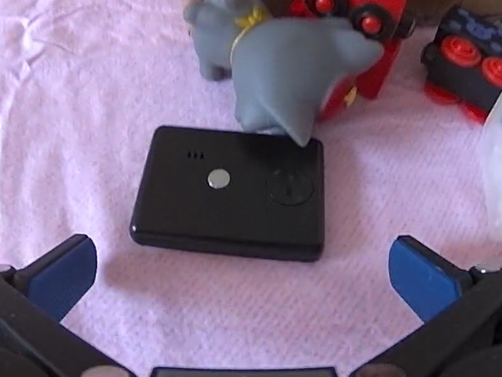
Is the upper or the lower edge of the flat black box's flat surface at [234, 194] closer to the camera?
the lower edge
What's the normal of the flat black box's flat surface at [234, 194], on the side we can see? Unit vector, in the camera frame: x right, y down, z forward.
[0.04, -0.53, -0.85]
